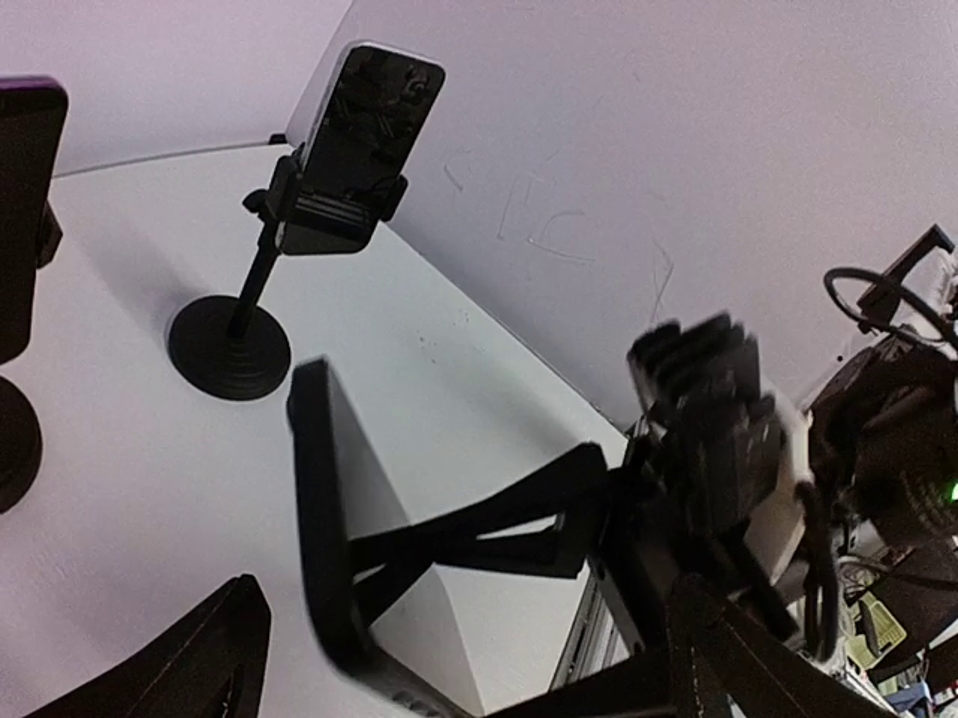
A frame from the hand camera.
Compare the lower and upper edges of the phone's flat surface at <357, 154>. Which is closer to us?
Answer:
Upper
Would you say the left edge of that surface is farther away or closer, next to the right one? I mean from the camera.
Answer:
Closer
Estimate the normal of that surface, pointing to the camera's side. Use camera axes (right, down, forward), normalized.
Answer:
(0.48, 0.74, -0.46)
